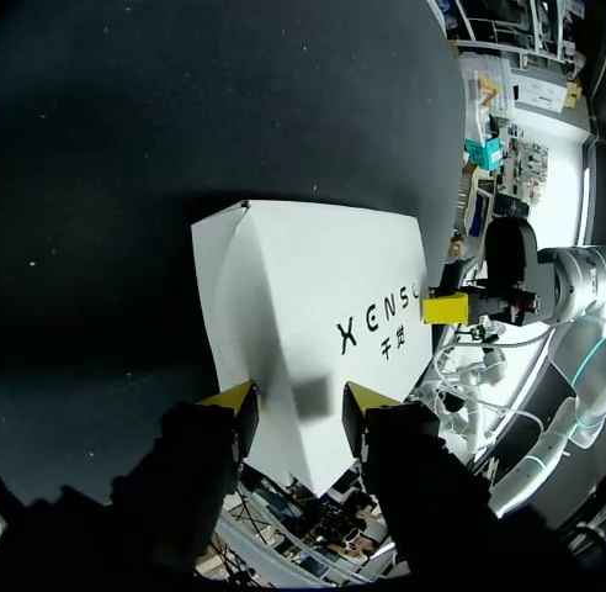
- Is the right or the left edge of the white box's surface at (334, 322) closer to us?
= left
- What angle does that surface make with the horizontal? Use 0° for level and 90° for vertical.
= 21°
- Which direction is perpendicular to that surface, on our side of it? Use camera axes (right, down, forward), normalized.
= (0.74, -0.03, -0.68)
